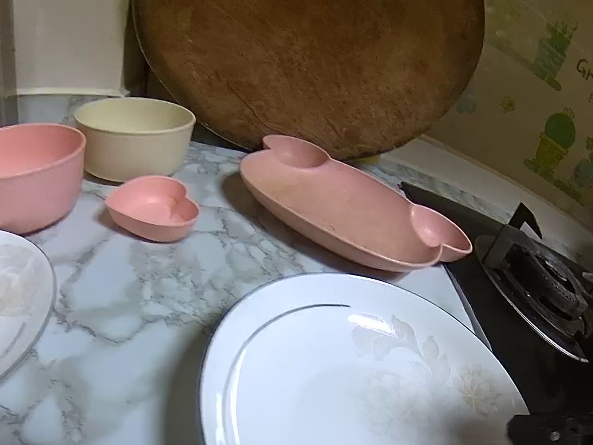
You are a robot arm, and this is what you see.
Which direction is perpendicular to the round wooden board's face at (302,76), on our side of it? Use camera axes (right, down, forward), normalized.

[0.17, 0.57, -0.80]

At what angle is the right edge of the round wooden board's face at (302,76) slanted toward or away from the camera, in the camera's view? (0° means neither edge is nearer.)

away by 12°

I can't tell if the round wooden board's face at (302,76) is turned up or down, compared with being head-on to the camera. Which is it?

down

